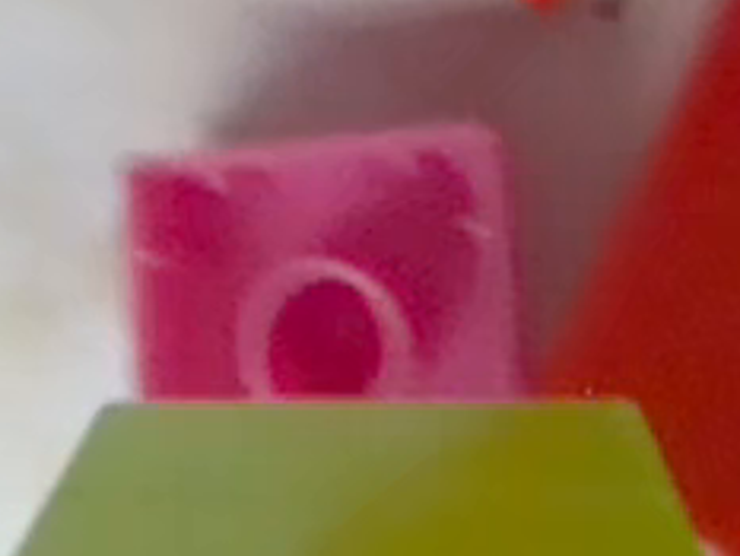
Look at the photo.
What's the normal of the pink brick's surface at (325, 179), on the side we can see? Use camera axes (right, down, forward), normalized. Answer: (-0.09, 0.12, -0.99)
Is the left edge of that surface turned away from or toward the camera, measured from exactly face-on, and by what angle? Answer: Away from the camera by 6 deg.
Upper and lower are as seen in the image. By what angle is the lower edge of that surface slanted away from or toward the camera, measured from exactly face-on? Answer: Away from the camera by 5 deg.
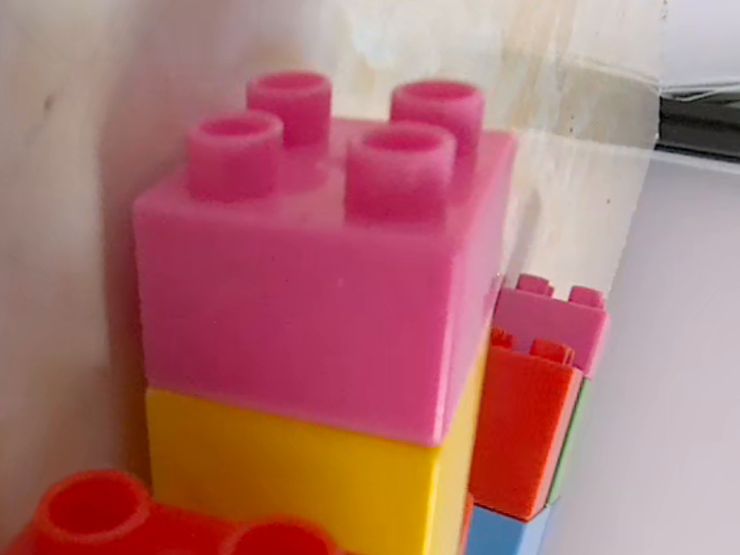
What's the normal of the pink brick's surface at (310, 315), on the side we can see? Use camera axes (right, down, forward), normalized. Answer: (-0.23, 0.35, -0.91)
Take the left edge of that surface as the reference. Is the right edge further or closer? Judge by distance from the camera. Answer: Closer.
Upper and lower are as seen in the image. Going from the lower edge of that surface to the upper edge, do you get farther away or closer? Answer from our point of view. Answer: Closer.
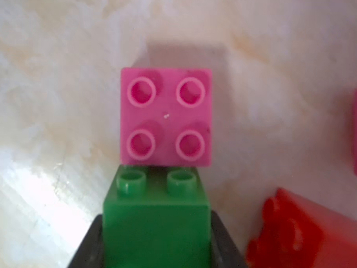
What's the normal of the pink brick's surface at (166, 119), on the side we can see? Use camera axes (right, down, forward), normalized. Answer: (0.05, 0.17, -0.98)
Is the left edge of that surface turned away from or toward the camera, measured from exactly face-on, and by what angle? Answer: 0 deg.
